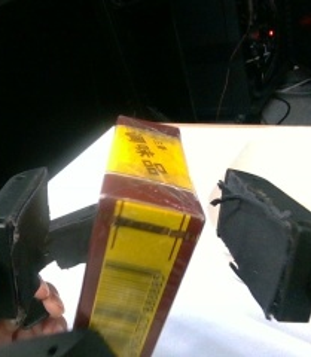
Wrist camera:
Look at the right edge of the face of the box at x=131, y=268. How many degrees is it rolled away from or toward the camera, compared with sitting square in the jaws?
Away by 3°.

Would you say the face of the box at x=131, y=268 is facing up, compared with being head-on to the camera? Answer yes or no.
No.

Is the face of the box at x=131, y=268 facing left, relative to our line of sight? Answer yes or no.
No.

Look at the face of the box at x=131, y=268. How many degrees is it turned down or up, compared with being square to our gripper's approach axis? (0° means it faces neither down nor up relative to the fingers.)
Down by 10°.

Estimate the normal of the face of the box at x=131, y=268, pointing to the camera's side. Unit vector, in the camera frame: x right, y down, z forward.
(0.20, 0.47, -0.86)

